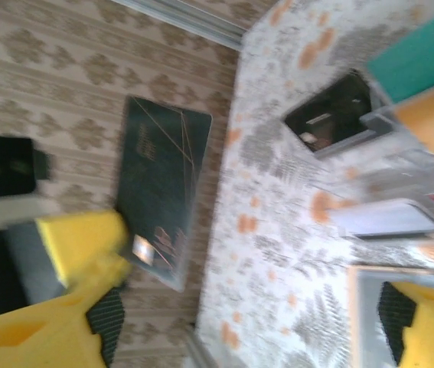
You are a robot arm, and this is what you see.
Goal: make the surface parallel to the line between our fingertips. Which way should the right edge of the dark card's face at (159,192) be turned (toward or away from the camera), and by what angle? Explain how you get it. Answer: Normal (right, down, forward): (-0.55, 0.08, -0.83)
Line between the fingertips: (0.99, -0.02, -0.10)
Result: turn it 28 degrees away from the camera
